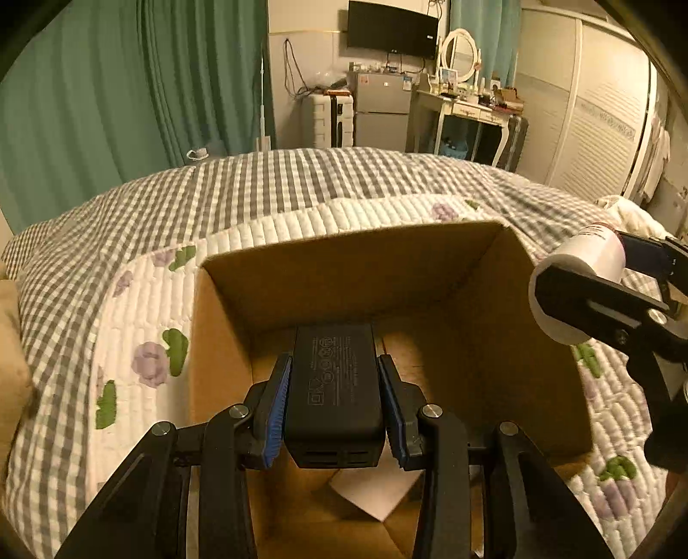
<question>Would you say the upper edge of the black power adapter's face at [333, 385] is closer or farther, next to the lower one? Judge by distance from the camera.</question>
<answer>farther</answer>
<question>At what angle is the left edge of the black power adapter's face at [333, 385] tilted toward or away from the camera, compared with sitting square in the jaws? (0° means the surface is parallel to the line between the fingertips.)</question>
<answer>away from the camera by 4°</answer>
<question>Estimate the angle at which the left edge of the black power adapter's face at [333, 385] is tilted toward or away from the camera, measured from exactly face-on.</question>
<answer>away from the camera by 3°</answer>
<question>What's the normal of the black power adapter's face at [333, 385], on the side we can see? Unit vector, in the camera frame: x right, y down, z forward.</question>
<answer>x=-0.02, y=-0.78, z=-0.63</answer>
